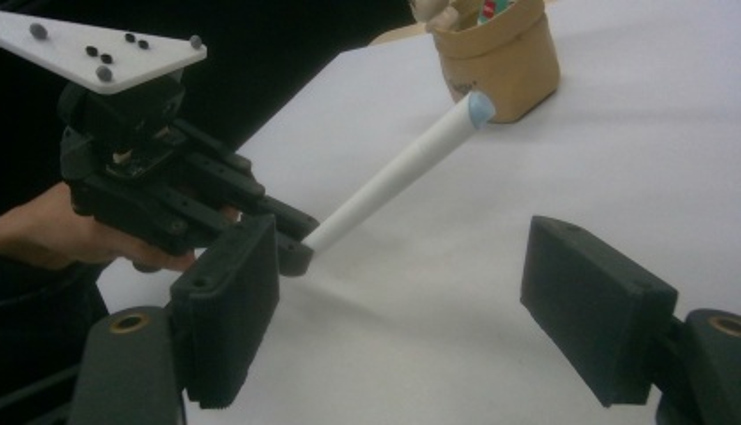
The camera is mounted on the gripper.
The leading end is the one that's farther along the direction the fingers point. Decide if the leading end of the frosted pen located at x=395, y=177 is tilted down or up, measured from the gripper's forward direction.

Down.

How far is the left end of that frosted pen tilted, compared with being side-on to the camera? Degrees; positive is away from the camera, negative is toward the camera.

37

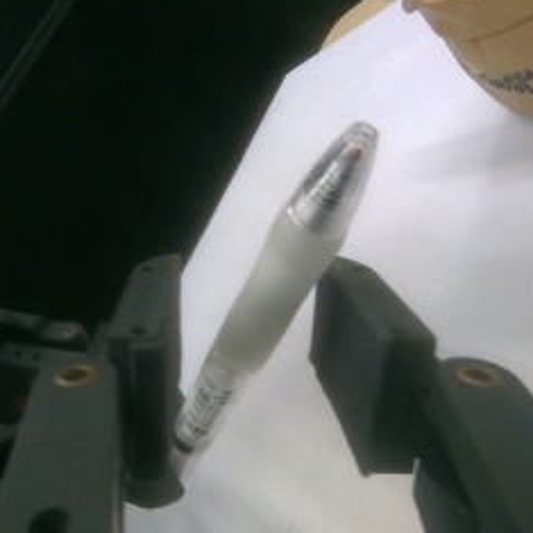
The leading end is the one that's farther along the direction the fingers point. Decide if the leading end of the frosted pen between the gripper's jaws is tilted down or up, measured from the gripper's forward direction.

Down.

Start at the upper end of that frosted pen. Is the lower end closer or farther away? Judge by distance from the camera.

Farther away.

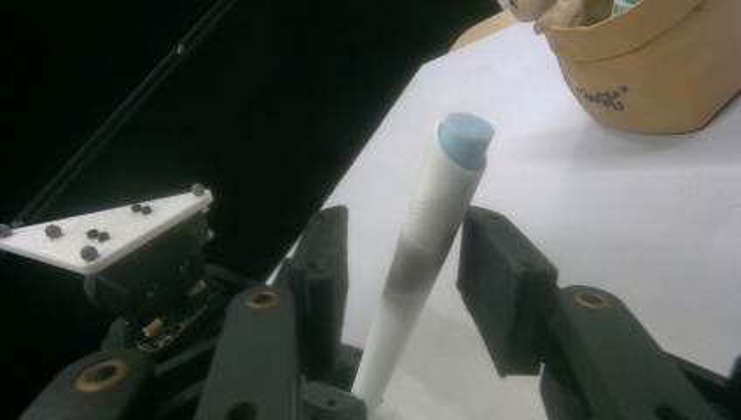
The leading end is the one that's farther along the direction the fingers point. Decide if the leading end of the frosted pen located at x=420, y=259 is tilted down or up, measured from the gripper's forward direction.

Down.

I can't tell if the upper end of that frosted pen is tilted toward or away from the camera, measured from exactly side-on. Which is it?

Toward.

